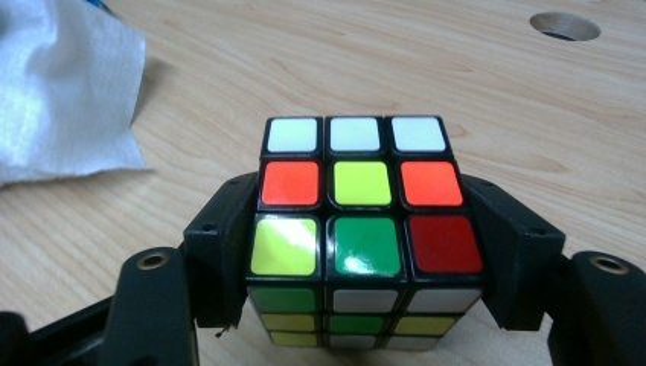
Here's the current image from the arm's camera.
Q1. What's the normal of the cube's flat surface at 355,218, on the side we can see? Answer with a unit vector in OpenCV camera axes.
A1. [-0.02, -0.55, -0.83]

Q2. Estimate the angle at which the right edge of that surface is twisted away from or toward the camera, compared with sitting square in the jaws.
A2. 2° toward the camera.

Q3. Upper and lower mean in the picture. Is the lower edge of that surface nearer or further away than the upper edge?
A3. Nearer.

